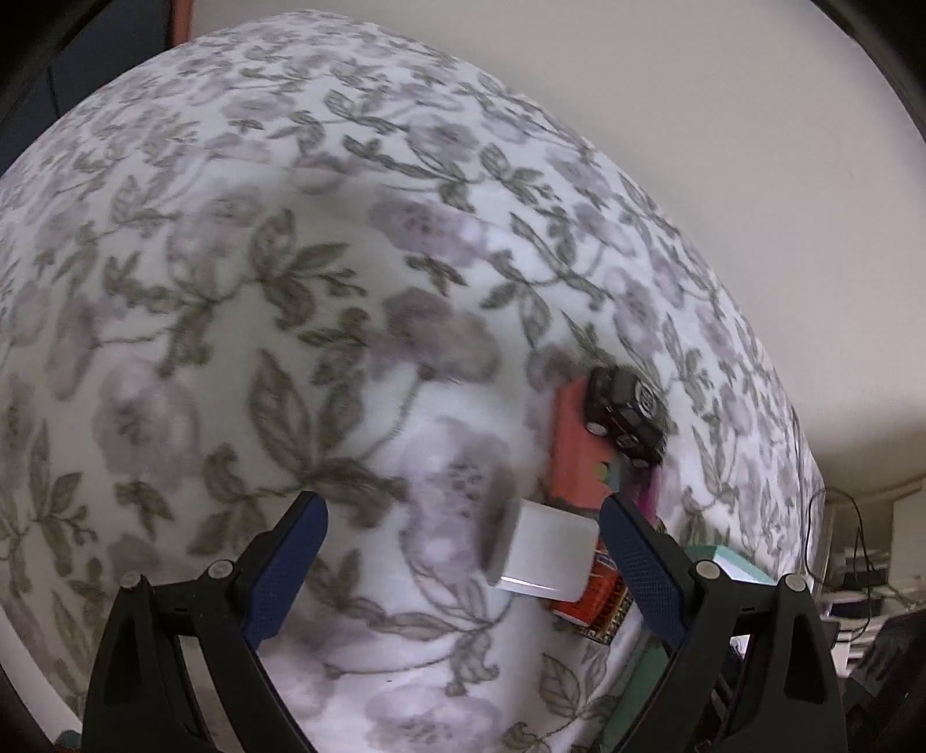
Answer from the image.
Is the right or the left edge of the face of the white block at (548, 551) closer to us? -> Left
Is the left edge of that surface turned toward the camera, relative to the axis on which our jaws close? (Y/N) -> Y
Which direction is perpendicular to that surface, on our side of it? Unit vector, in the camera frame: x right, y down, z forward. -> x=0.21, y=-0.39, z=-0.90
